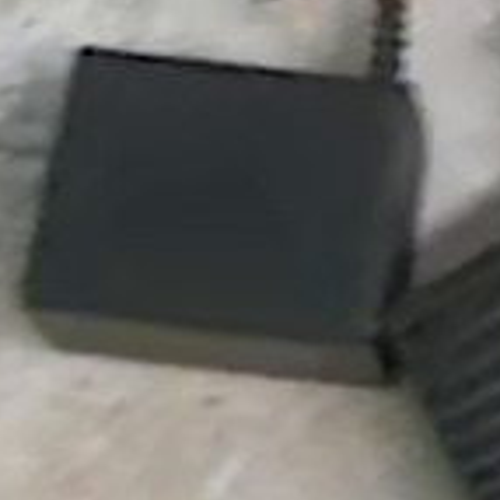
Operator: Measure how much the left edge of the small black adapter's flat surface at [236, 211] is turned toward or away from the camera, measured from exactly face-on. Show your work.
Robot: Normal (right, down, forward): [-0.17, -0.27, -0.95]
Result: away by 10 degrees
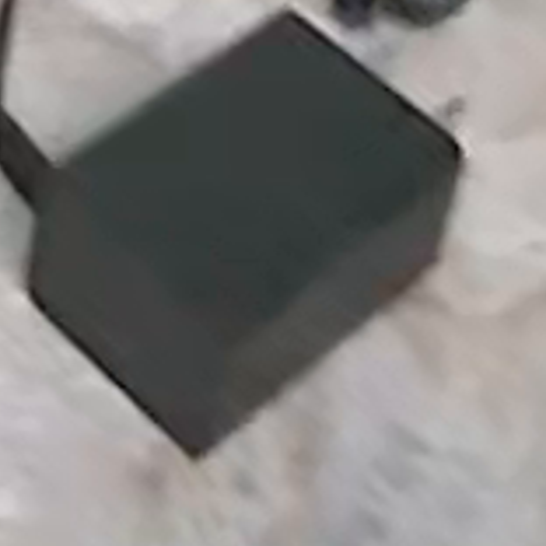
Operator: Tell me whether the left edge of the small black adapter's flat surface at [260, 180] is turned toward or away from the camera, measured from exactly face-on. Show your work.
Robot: Normal (right, down, forward): [0.13, -0.64, -0.75]
Result: toward
